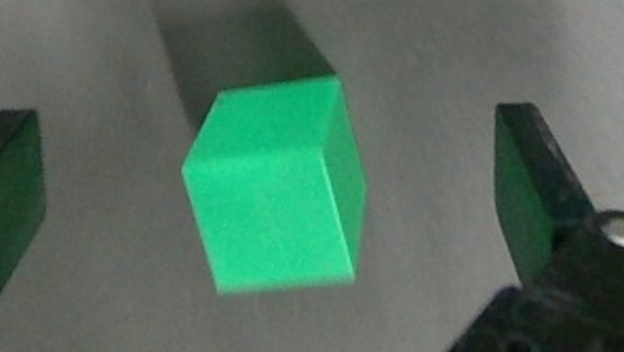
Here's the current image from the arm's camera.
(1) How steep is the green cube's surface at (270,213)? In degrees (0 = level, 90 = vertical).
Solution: 6 degrees
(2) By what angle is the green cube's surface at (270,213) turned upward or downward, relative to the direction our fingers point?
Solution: down by 2 degrees
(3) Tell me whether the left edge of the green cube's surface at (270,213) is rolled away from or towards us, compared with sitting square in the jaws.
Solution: away
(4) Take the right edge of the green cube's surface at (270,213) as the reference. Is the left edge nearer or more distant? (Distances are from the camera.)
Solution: more distant
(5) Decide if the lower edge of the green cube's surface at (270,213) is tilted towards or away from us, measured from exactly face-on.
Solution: away
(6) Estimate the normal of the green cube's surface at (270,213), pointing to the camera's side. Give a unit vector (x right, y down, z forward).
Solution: [-0.16, 0.47, -0.87]
